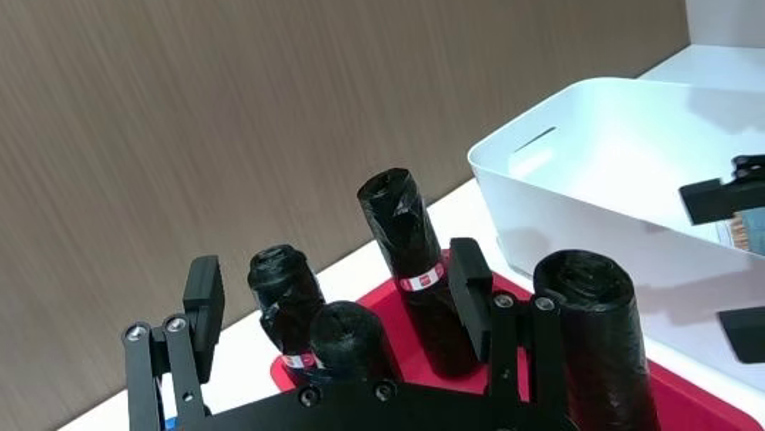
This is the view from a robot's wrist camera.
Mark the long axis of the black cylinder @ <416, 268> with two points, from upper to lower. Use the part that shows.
<380, 172> and <456, 376>
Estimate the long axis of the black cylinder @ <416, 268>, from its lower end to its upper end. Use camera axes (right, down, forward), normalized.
[-0.32, -0.86, -0.39]
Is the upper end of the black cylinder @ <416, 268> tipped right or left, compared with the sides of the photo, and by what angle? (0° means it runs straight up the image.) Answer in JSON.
{"direction": "left", "degrees": 21}
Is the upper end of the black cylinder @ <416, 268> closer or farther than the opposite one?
closer
